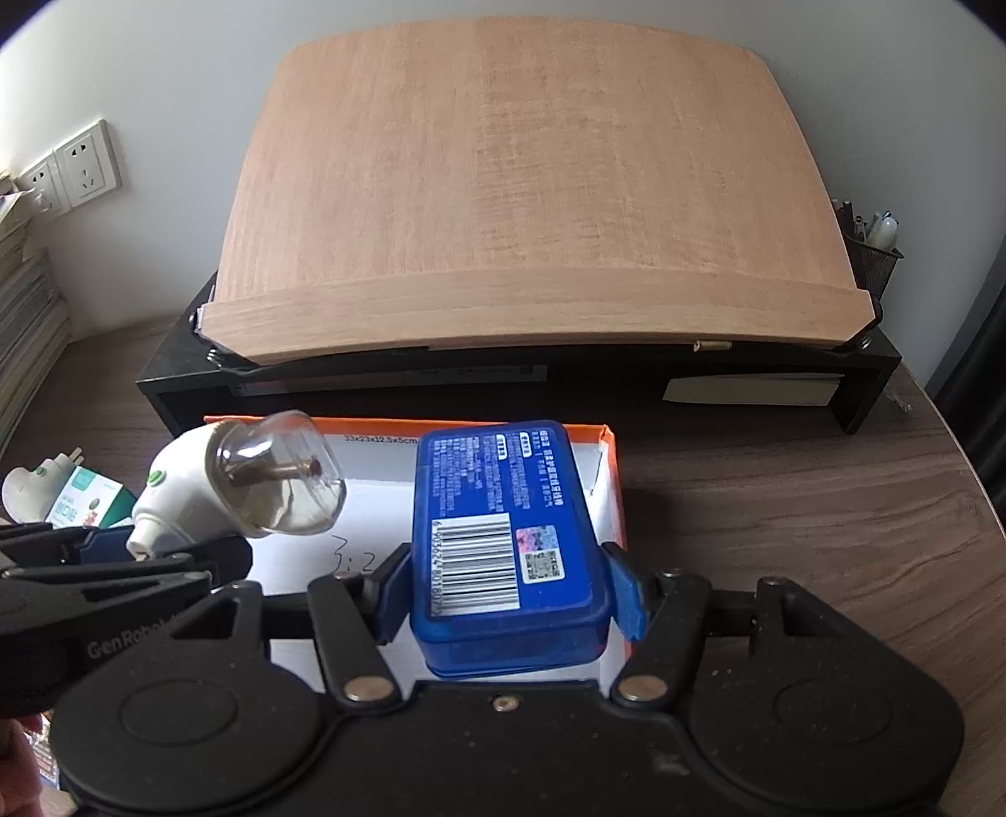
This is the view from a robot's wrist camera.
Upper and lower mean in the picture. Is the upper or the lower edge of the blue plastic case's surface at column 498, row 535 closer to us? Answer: The lower edge.
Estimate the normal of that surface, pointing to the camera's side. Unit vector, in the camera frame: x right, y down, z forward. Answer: [-0.06, -0.78, -0.62]
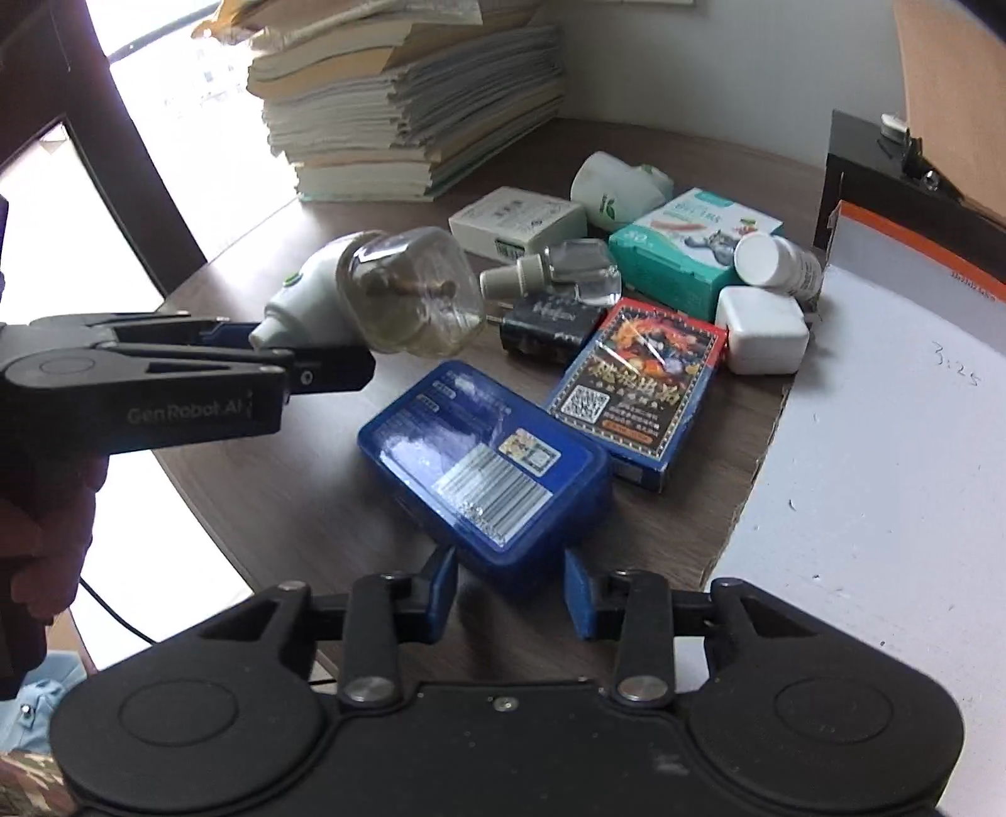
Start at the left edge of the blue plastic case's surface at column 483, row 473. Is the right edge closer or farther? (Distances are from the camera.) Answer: Closer.
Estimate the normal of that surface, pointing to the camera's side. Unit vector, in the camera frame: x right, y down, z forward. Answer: [-0.16, -0.66, -0.74]
